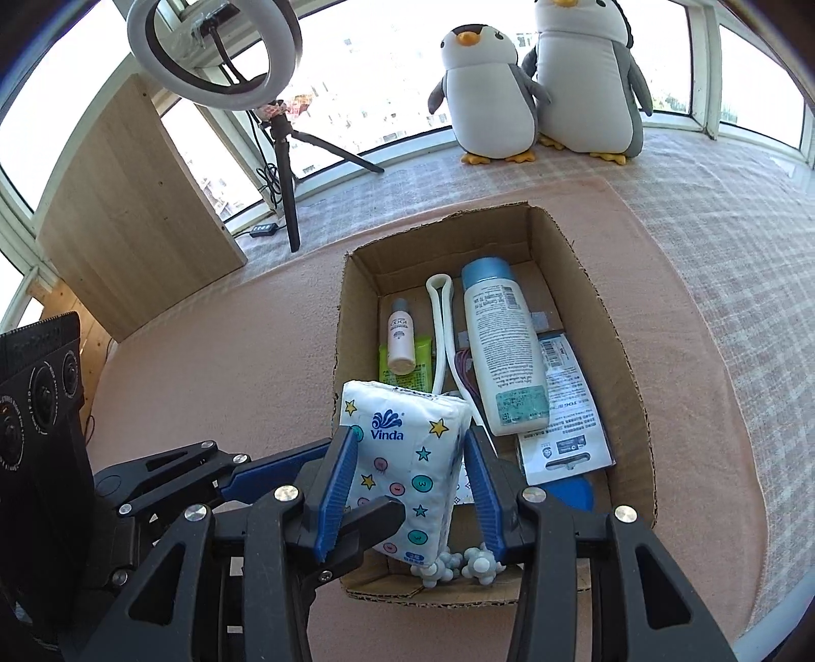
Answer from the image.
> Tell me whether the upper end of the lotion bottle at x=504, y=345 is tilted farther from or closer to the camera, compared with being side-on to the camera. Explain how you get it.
Ends: upper x=482, y=258; lower x=521, y=433
Axis, lower to upper (right, down, forward): [-0.02, -0.81, 0.59]
Result: Farther.
